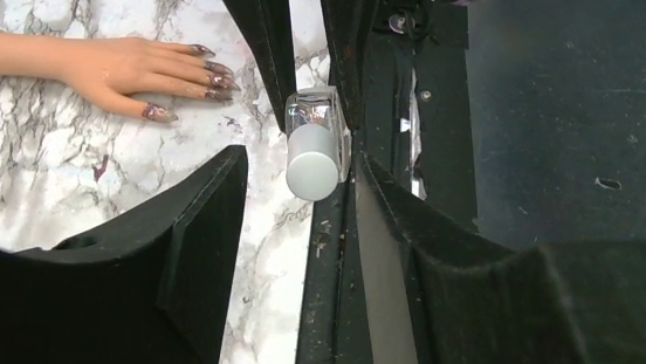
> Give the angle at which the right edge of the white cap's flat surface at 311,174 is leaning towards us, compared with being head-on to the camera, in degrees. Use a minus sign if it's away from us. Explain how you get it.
Normal (right, down, forward): x=-0.07, y=0.41, z=-0.91
Result: 6
